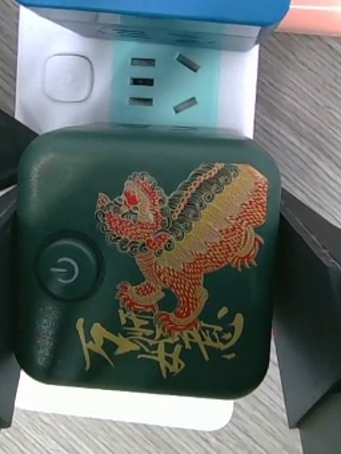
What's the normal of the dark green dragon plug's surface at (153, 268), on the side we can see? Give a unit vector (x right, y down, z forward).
(-0.03, 0.18, -0.98)
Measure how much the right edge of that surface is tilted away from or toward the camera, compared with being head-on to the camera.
Toward the camera by 4°.
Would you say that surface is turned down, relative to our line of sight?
Yep.
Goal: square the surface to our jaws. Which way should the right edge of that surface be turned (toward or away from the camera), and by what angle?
Turn it away from the camera by 3°.
